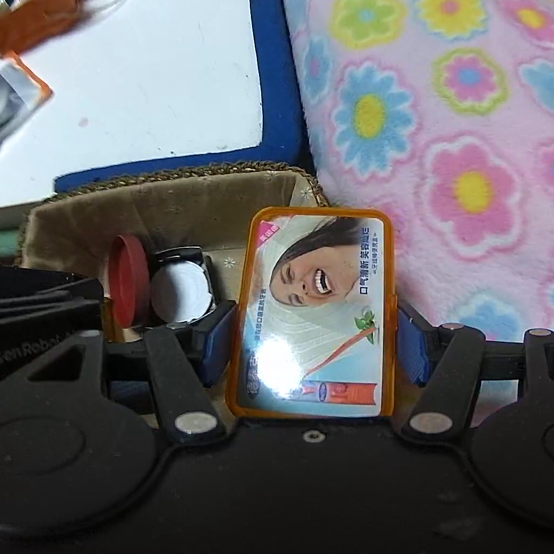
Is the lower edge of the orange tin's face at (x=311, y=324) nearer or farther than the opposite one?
nearer
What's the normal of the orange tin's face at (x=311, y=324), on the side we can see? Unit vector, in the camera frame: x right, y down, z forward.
x=-0.16, y=-0.34, z=-0.93
